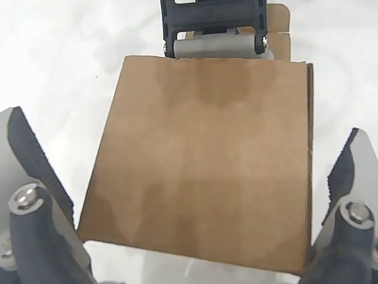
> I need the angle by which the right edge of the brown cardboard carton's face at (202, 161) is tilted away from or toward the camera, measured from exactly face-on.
7 degrees toward the camera.
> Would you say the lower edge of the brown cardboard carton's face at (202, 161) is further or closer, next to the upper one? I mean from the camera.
Closer.
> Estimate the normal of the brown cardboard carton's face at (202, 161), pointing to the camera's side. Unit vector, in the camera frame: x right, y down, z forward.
x=-0.16, y=-0.36, z=-0.92
